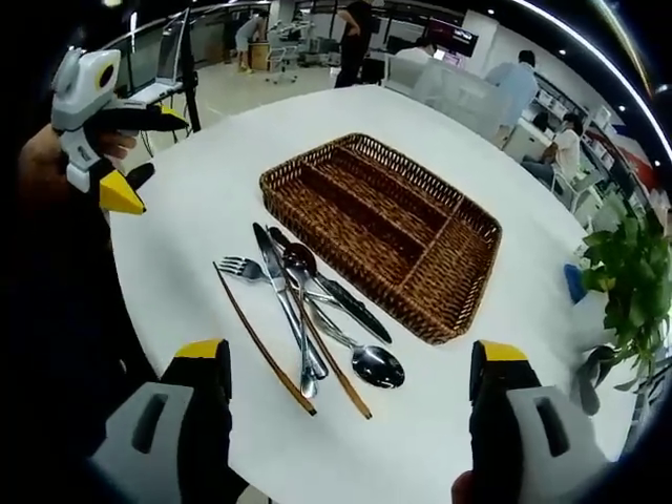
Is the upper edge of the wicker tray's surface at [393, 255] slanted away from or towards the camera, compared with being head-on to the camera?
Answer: away from the camera
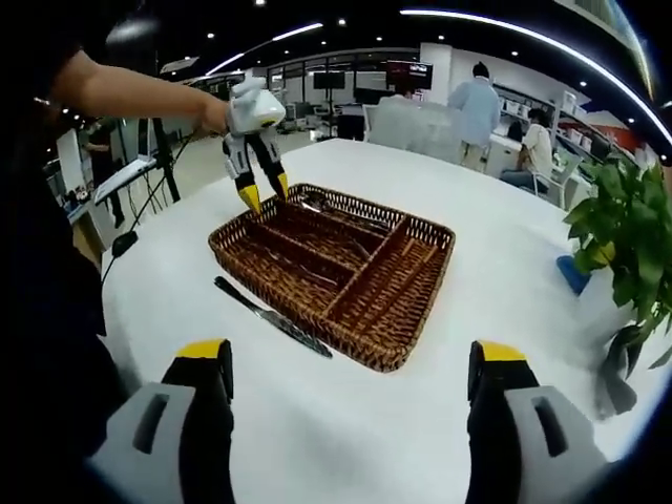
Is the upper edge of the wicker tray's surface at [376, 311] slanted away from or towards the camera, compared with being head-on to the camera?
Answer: away from the camera
